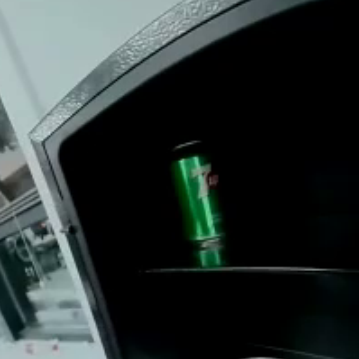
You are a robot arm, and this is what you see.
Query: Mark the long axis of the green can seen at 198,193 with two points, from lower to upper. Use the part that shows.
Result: 205,244 and 187,142
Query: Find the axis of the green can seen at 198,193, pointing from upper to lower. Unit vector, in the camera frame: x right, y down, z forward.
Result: x=0.20, y=0.98, z=0.02
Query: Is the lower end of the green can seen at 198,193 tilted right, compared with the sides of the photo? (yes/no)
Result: Yes.
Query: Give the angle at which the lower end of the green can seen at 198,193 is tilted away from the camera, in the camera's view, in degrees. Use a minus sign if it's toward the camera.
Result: 5
